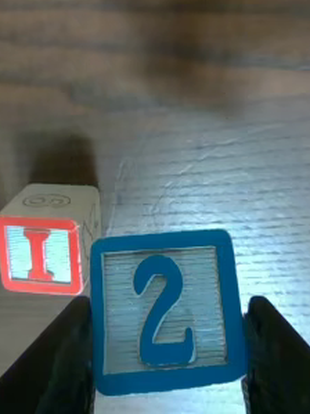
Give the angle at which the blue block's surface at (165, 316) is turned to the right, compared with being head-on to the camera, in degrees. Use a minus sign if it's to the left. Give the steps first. Normal (right, down, forward): x=-0.06, y=-0.32, z=-0.95
Result: -2
